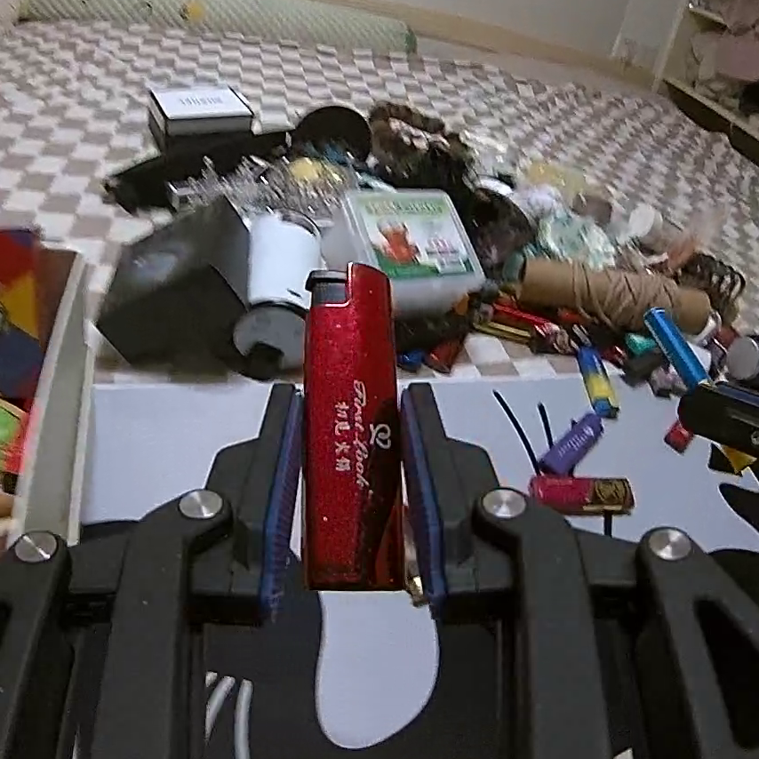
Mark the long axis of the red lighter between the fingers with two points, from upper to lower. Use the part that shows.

(351, 263) and (357, 591)

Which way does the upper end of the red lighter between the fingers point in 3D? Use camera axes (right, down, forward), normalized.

(-0.04, -0.94, 0.35)

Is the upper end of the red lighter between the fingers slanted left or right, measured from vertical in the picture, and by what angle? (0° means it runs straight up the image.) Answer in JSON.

{"direction": "left", "degrees": 1}

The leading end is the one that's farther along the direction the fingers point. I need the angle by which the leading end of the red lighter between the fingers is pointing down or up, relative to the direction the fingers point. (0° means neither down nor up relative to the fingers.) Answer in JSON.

{"direction": "up", "degrees": 42}

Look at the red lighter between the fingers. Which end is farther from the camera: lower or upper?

Upper

